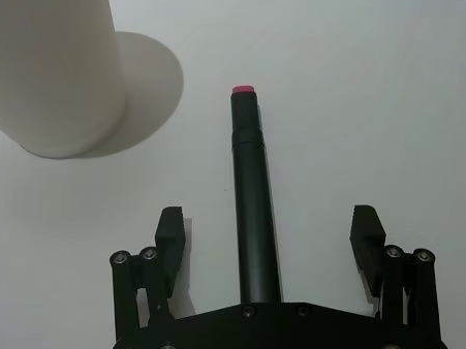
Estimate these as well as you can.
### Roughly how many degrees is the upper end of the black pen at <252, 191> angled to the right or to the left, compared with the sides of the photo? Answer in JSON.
{"direction": "left", "degrees": 5}

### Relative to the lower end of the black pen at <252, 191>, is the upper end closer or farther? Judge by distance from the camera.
farther

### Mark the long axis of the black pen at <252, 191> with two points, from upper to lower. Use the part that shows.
<243, 85> and <261, 303>

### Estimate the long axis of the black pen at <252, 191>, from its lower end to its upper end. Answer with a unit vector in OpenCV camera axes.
(-0.05, -0.88, 0.48)

